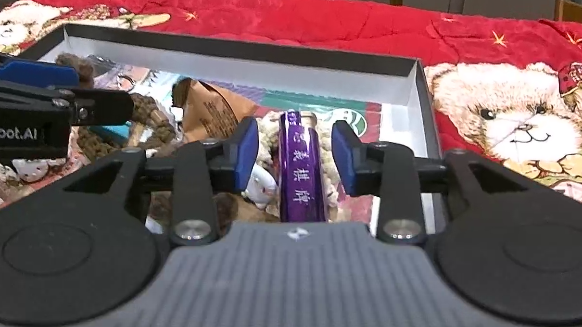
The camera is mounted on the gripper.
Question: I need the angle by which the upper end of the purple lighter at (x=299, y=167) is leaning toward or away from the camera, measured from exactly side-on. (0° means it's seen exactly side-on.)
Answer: 39 degrees away

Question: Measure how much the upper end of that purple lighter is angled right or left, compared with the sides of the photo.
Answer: 6 degrees left

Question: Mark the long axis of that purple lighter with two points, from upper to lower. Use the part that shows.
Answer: (x=293, y=110) and (x=305, y=224)

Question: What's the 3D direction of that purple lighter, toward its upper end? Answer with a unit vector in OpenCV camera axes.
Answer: [-0.06, -0.78, 0.63]

